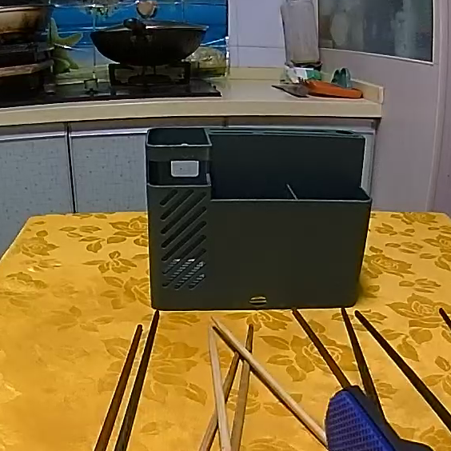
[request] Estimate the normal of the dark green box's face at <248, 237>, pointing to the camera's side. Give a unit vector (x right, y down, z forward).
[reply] [0.08, 0.40, -0.91]
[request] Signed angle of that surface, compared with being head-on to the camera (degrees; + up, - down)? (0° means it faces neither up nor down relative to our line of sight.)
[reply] -25
